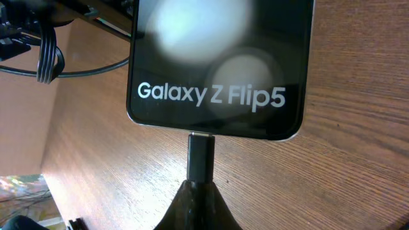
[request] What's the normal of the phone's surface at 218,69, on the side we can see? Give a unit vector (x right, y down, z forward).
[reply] x=-0.31, y=0.01, z=-0.95
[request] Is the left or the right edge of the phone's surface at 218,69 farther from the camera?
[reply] left
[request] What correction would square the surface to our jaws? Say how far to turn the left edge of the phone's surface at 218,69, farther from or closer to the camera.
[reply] turn it closer to the camera by 18 degrees
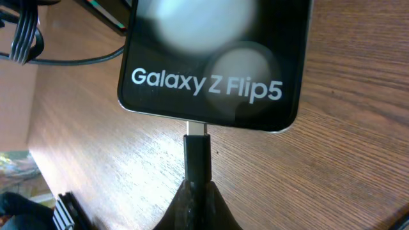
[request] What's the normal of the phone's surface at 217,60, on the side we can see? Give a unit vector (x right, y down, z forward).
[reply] x=-0.20, y=-0.06, z=-0.98
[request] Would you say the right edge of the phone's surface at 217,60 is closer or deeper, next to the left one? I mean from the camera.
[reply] closer
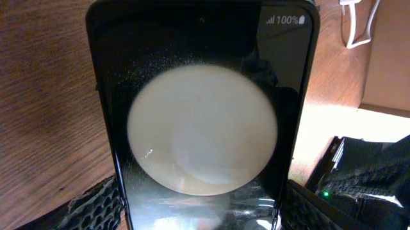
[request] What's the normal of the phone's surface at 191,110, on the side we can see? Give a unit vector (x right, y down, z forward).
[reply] x=0.01, y=0.33, z=-0.94
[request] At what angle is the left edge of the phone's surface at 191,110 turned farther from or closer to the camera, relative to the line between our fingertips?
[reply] closer by 1 degree
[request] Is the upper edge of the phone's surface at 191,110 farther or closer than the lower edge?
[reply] closer
